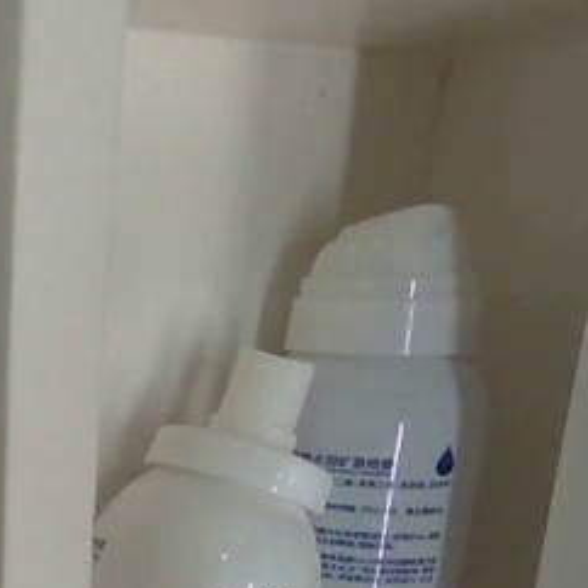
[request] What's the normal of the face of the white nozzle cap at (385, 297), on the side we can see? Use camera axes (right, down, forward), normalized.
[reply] x=-0.59, y=0.02, z=-0.80
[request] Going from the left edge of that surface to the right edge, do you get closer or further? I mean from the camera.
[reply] Closer.
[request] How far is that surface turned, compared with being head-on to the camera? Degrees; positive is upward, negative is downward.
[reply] -1
